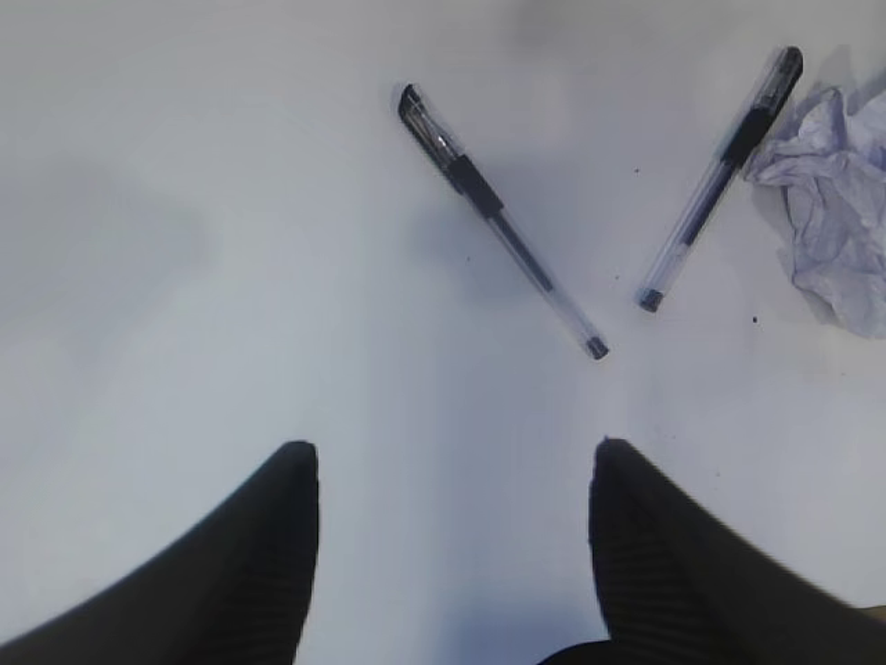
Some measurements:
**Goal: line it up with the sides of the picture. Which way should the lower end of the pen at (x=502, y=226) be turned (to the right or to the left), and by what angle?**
turn it 38° left

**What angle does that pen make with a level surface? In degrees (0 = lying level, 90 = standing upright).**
3°

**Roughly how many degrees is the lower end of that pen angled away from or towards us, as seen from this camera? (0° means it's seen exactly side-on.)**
6° away

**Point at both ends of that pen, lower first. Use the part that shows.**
(x=603, y=356) and (x=400, y=92)

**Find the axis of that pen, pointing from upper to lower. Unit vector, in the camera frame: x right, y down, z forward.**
(0.62, 0.77, 0.16)

